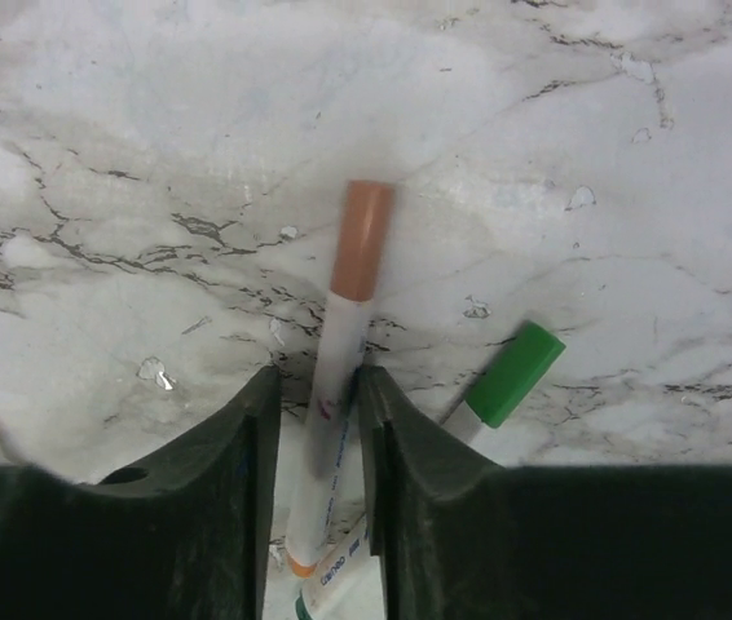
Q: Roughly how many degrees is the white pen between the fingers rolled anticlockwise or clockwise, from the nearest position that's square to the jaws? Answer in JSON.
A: {"direction": "clockwise", "degrees": 13}
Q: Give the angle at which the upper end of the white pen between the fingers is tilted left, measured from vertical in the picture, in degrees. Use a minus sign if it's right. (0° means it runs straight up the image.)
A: -11
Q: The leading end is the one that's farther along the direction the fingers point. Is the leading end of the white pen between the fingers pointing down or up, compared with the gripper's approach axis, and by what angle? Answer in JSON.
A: {"direction": "up", "degrees": 54}
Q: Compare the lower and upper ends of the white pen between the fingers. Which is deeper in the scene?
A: the lower end
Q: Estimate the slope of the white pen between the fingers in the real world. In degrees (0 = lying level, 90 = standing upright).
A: 1°
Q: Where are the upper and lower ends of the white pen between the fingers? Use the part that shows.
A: x=372, y=181 and x=298, y=575
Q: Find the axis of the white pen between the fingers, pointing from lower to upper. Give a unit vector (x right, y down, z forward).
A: [0.19, -0.95, -0.23]
